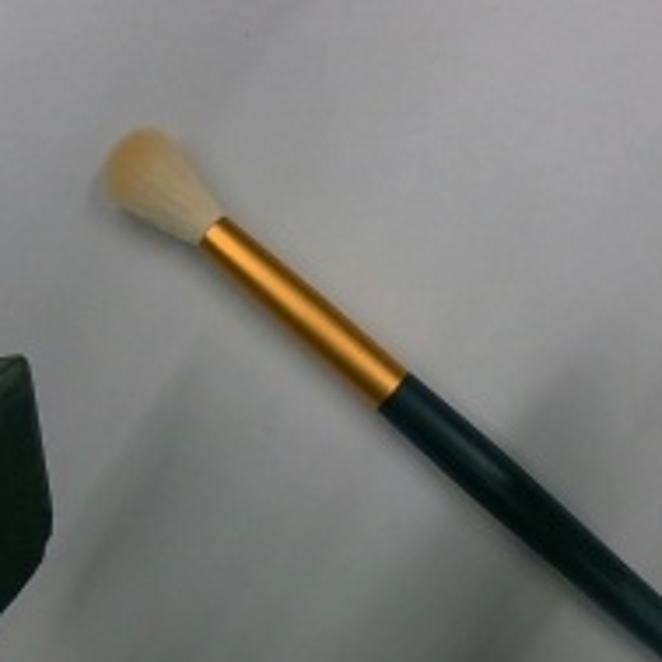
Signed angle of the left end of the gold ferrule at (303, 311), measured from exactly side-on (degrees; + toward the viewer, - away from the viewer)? -6
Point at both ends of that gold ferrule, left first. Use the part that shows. (210, 228) and (393, 391)
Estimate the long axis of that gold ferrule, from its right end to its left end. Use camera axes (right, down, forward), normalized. (-0.75, -0.66, 0.07)
